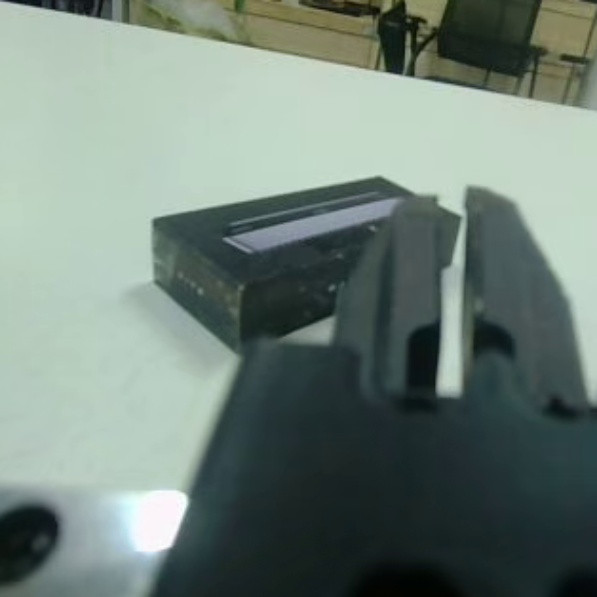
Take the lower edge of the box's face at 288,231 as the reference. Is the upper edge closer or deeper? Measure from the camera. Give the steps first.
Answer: Normal (right, down, forward): [0.07, -0.83, -0.56]
Result: deeper
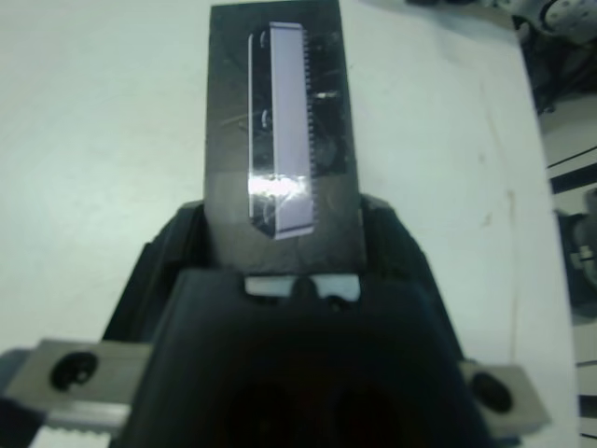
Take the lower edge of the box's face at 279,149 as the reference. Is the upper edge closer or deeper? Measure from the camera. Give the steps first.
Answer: Normal (right, down, forward): [0.00, -0.22, -0.98]
Result: deeper
